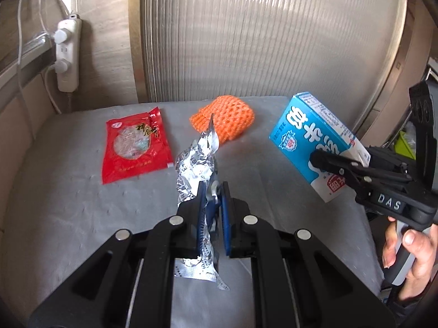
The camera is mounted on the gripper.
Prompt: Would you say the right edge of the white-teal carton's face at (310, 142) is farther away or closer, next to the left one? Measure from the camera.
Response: Closer

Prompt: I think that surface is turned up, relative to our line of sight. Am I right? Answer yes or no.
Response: No

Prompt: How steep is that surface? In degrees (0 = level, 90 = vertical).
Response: 87°

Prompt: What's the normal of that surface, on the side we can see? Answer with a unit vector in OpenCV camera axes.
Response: x=-0.77, y=0.40, z=-0.49

